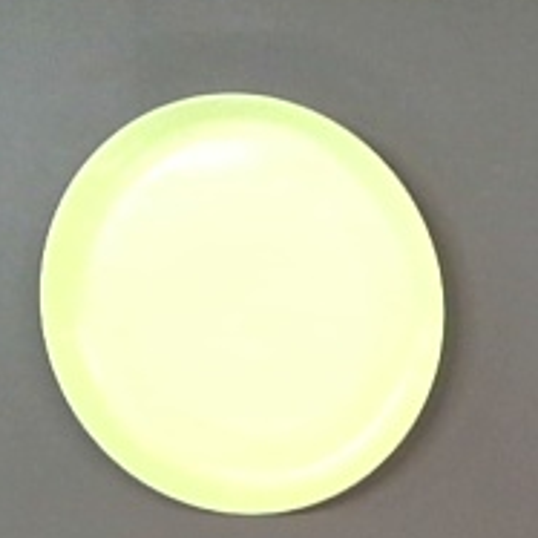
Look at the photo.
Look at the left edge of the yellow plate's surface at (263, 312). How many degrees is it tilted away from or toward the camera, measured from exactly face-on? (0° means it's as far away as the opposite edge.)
Away by 10 deg.
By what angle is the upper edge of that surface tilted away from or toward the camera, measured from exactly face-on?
Toward by 2 deg.
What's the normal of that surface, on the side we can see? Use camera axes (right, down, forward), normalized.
x=-0.16, y=0.00, z=-0.99
